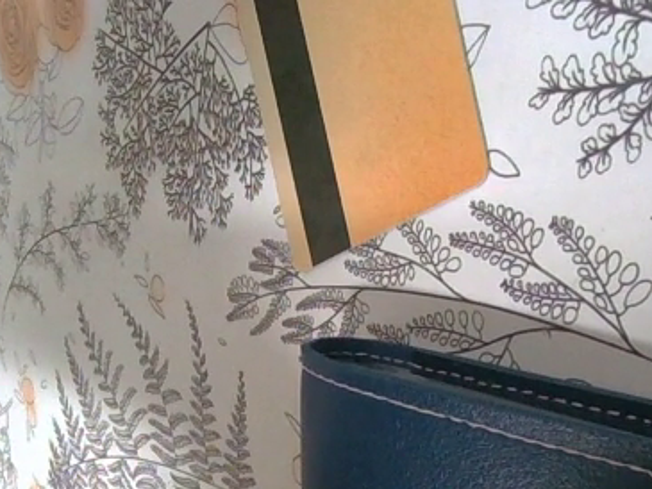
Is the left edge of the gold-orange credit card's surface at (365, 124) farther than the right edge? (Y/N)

Y

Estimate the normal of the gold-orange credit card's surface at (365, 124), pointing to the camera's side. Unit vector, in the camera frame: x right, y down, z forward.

(-0.78, -0.01, -0.62)

